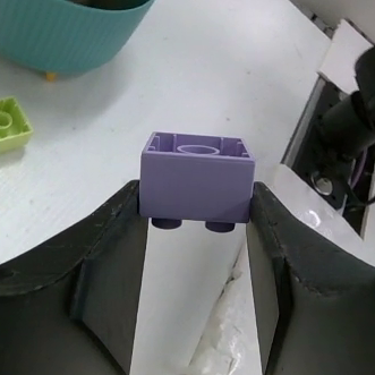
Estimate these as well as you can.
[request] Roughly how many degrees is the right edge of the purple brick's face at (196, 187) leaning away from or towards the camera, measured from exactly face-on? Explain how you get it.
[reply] Normal (right, down, forward): x=-0.04, y=0.25, z=-0.97
Result: Towards by 1°.
